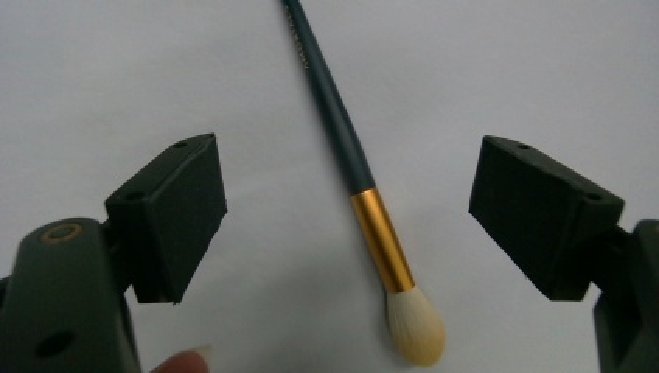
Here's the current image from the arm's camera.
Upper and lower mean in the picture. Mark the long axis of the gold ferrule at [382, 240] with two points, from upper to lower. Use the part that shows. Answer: [362, 191] and [402, 291]
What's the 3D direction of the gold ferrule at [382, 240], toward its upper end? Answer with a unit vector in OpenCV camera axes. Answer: [-0.37, -0.93, 0.00]
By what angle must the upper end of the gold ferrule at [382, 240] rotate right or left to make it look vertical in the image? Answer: Turn it right by 22 deg.
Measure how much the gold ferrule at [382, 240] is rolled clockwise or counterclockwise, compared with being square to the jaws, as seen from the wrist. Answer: Counterclockwise by 23 deg.
